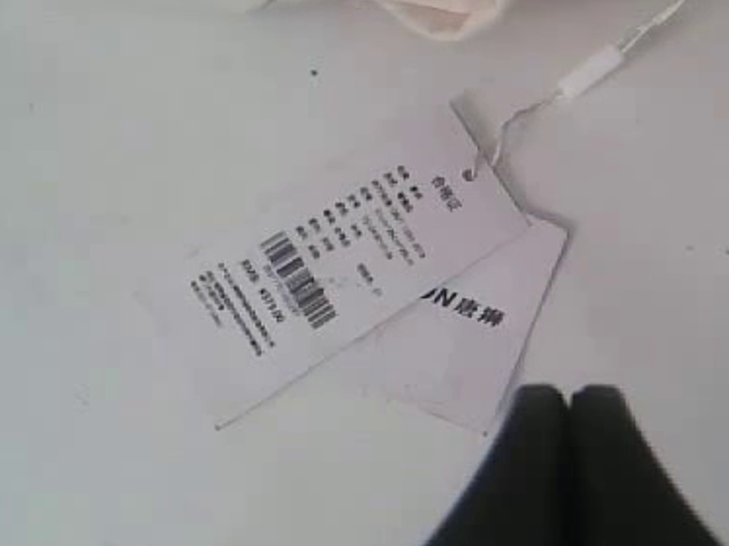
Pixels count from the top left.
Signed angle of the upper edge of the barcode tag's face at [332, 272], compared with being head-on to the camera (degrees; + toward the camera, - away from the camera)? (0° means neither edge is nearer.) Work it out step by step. Normal (right, down, forward): [-0.09, -0.16, -0.98]
Result: -9
